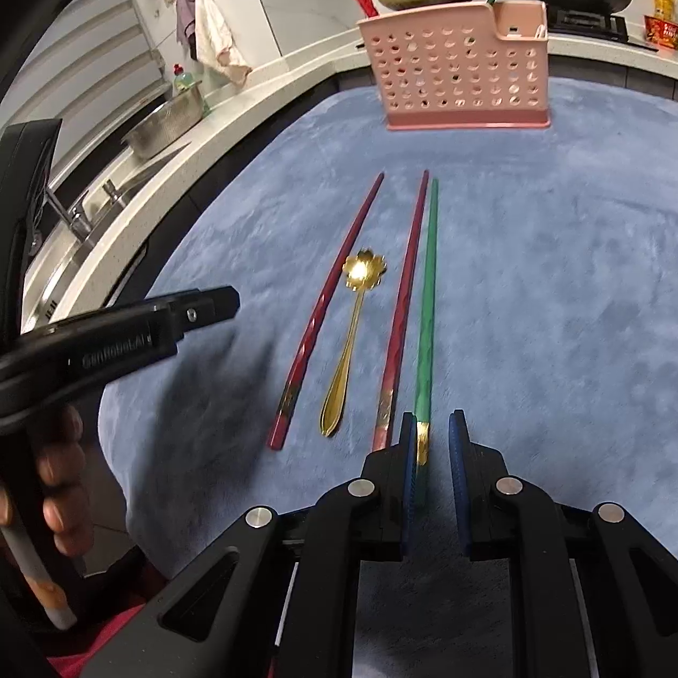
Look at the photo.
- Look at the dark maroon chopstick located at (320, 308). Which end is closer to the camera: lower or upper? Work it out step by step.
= Ends: upper (383, 172); lower (273, 449)
Axis, lower to upper (right, down, forward): [0.29, -0.87, 0.40]
Result: lower
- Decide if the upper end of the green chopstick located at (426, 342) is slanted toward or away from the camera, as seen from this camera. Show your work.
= Ends: upper (434, 178); lower (419, 507)
Axis, lower to upper (right, down, forward): [0.17, -0.86, 0.47]
Result: away
